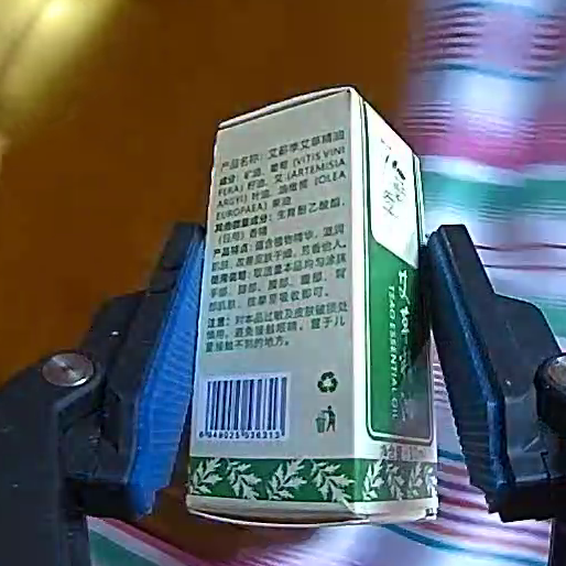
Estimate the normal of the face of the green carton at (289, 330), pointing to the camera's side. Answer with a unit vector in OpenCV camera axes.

(-0.50, -0.28, -0.82)

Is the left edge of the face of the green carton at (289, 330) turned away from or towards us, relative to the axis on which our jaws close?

Away.

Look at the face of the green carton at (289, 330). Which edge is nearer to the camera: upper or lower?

Lower.

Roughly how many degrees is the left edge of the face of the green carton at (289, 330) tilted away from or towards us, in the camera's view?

30° away.

